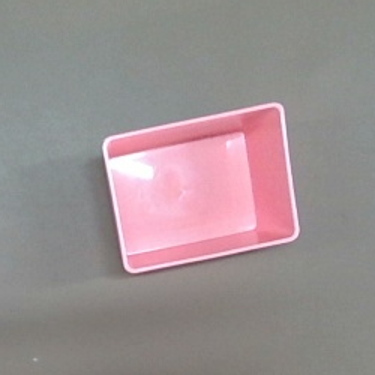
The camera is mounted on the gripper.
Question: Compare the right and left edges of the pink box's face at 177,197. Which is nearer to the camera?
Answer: left

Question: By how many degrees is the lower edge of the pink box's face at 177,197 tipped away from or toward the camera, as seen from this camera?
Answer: toward by 2 deg

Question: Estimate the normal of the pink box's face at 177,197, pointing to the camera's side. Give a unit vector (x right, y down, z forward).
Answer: x=0.24, y=-0.05, z=-0.97

